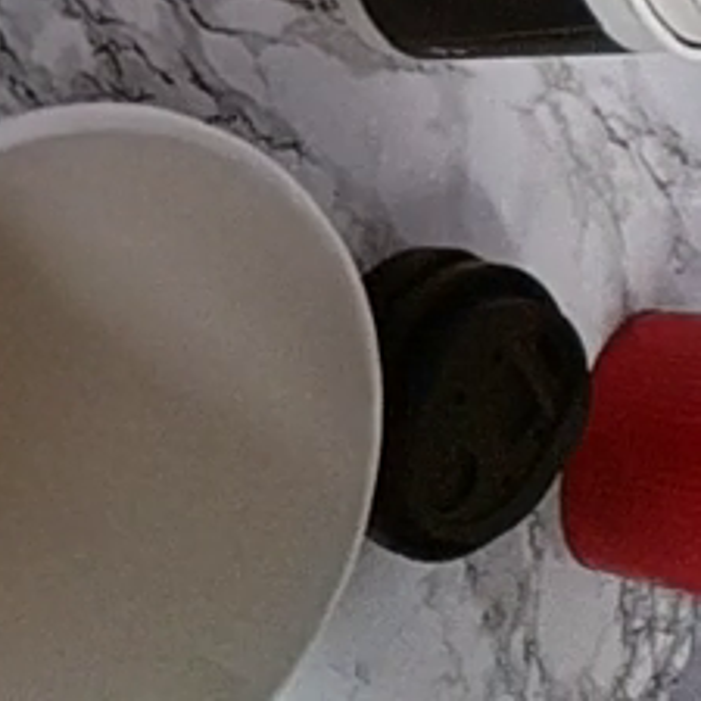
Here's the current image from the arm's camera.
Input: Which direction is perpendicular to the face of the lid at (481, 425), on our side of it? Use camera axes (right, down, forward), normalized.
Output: x=0.55, y=0.18, z=-0.82
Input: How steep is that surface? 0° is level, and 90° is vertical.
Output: 11°
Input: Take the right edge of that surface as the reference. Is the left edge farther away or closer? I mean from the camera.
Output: closer
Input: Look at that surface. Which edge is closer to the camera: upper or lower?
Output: the upper edge
